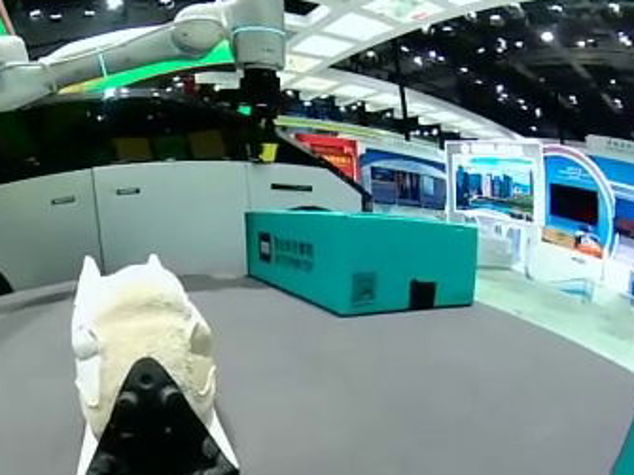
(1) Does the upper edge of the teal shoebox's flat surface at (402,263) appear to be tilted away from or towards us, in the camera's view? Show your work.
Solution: Normal (right, down, forward): (0.50, 0.08, -0.86)
Result: Towards.
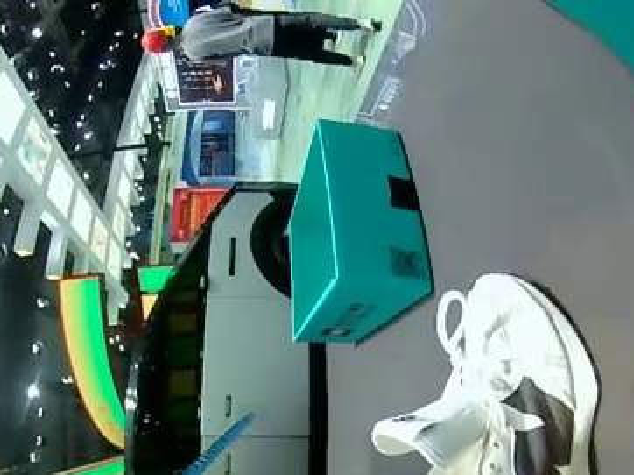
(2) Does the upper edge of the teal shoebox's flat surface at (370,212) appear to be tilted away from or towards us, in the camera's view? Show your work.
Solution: Normal (right, down, forward): (0.21, -0.46, -0.86)
Result: Away.
